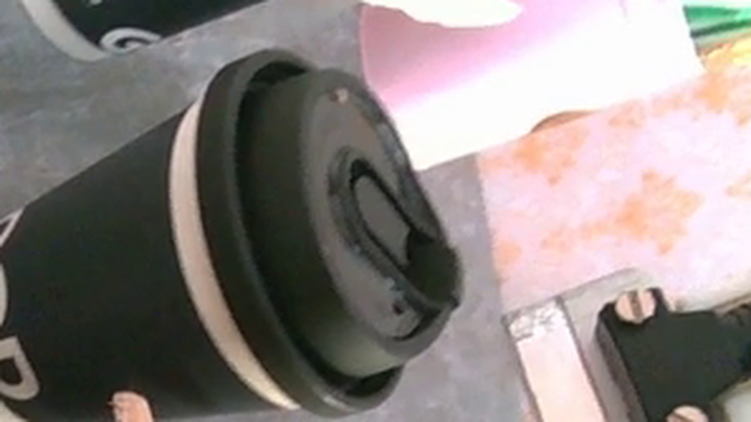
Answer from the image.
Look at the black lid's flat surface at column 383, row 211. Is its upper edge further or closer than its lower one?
Further.
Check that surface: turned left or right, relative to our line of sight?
Right.
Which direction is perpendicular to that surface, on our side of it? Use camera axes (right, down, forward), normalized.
x=0.84, y=-0.30, z=-0.44
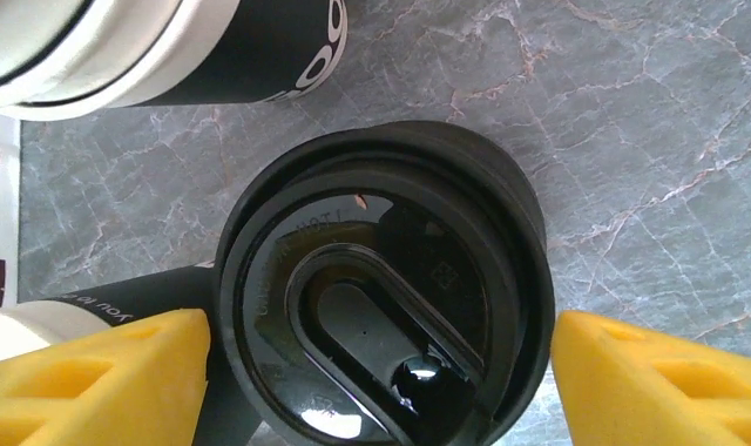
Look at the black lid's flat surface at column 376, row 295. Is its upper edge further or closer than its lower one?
Closer.
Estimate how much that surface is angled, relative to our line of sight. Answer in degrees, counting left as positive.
13
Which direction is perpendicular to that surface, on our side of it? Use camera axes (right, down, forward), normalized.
x=-0.21, y=0.14, z=-0.97
